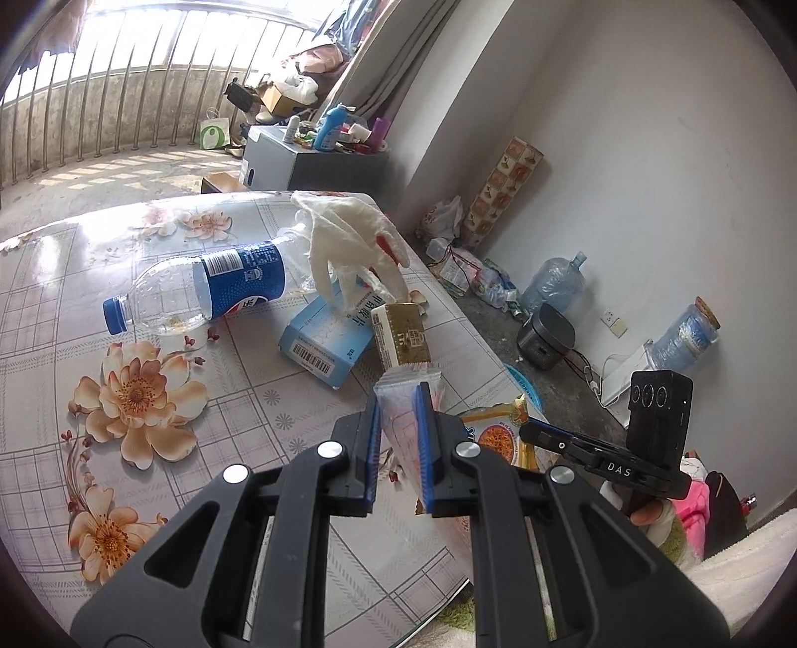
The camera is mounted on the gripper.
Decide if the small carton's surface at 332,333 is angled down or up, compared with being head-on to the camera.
Up.

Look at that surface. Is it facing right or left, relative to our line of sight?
Right.

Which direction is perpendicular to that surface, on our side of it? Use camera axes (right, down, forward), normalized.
x=0.42, y=-0.65, z=-0.63

